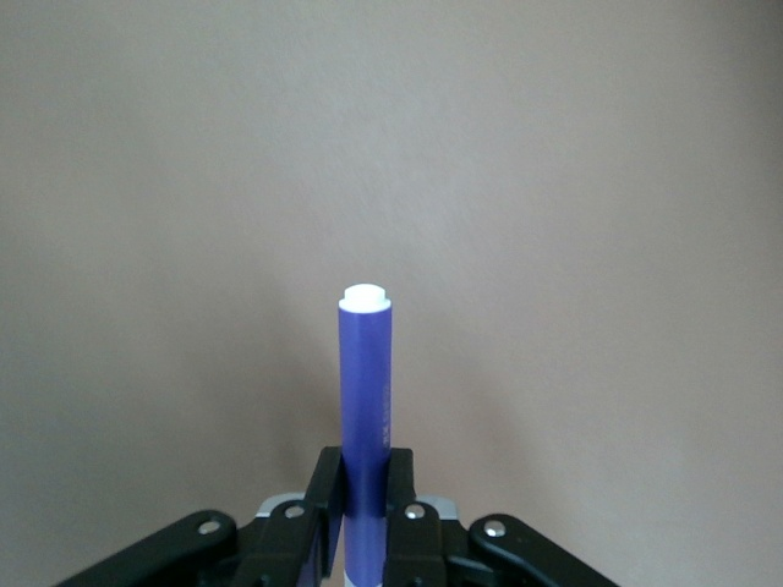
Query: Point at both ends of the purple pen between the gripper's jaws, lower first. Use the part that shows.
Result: (365, 586) and (365, 284)
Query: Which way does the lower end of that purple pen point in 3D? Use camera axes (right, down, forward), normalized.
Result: x=-0.02, y=0.97, z=0.25
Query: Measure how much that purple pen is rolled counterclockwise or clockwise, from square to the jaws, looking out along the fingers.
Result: 2° clockwise.
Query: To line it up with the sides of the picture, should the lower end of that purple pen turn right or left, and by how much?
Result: 0°.
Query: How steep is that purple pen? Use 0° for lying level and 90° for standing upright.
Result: 10°.
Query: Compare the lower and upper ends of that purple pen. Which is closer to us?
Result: Upper.
